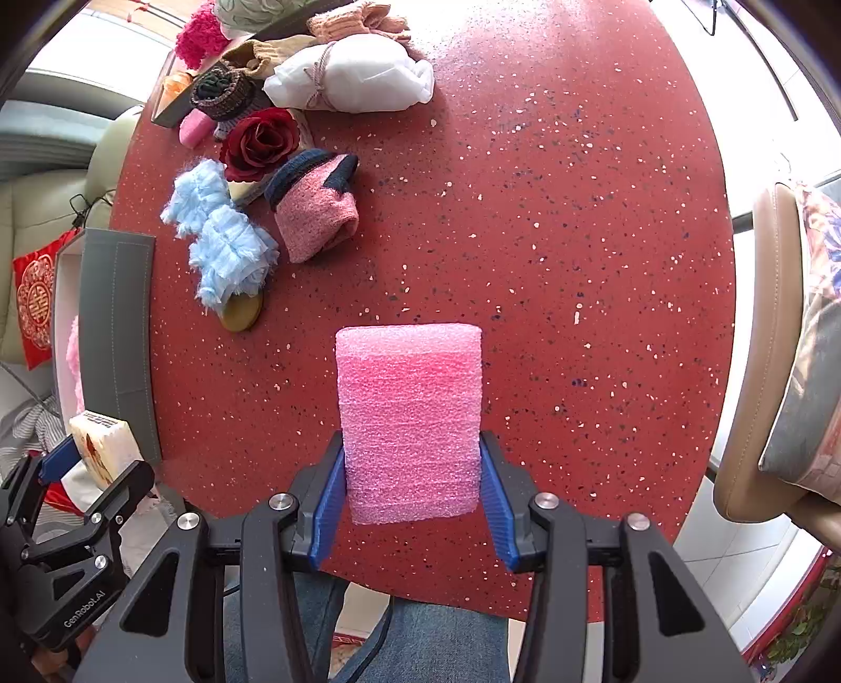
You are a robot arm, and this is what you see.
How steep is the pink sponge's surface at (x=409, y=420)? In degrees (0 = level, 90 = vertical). 22 degrees
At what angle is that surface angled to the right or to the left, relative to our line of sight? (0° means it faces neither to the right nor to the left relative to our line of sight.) right by 5 degrees
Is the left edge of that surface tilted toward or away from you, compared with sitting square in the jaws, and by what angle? toward by 5 degrees
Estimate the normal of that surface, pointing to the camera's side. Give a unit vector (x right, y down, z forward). [0.11, -0.01, -0.99]
